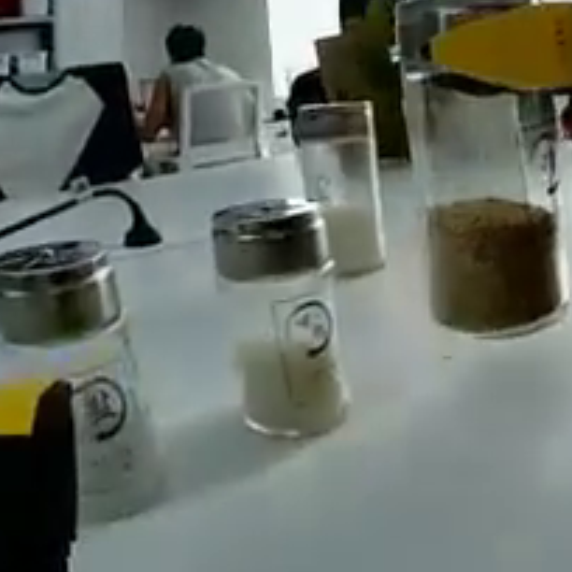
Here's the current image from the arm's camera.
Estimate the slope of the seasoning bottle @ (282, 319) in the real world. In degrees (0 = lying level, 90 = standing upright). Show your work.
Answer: Ends: lower (302, 437); upper (267, 200)
Axis, upper to lower (right, down, forward): x=0.12, y=0.96, z=0.27
Up: x=-0.12, y=-0.94, z=-0.31
Result: 87°
